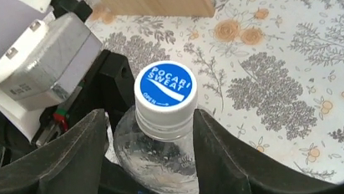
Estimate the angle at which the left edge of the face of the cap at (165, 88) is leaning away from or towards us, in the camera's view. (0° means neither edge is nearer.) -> away from us by 1 degree
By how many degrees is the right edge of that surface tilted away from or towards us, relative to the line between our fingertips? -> towards us by 3 degrees
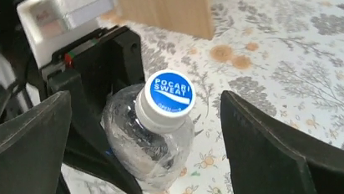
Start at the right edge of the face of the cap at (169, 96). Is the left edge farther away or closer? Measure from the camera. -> closer
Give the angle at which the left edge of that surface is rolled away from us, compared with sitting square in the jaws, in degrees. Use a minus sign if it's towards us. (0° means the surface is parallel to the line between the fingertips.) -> -11
